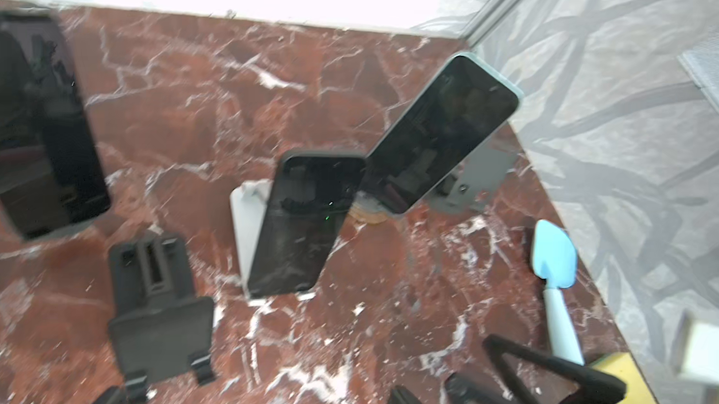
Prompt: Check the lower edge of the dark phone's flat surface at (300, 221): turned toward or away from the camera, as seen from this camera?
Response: Away from the camera.

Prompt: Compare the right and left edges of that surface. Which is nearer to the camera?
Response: The left edge.

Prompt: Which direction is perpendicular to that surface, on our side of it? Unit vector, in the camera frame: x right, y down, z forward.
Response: [0.48, 0.63, -0.61]

